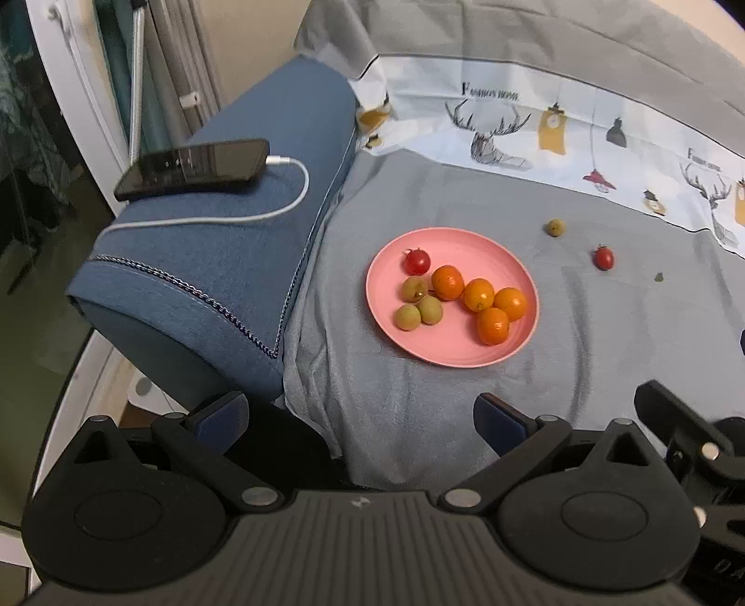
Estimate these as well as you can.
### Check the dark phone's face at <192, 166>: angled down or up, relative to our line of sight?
Up

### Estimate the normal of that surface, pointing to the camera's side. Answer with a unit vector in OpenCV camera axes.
x=0.07, y=-0.55, z=-0.83

